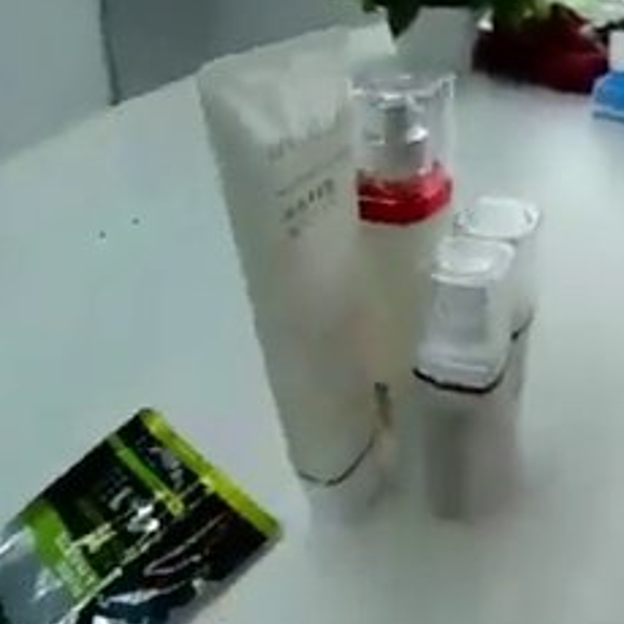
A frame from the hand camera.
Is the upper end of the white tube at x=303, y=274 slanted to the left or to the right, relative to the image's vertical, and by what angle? 8° to the left.
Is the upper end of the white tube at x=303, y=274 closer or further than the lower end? Closer.
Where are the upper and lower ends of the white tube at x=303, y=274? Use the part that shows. x=281, y=37 and x=347, y=512
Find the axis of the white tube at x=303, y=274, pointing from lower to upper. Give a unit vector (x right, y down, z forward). [-0.14, -0.84, -0.52]
